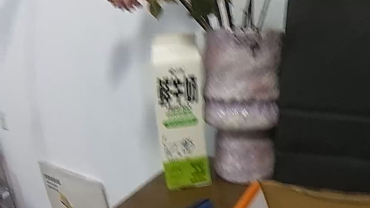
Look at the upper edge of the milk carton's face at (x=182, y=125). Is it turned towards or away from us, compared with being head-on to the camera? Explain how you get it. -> Normal (right, down, forward): [0.08, 0.18, -0.98]
Result: Towards.
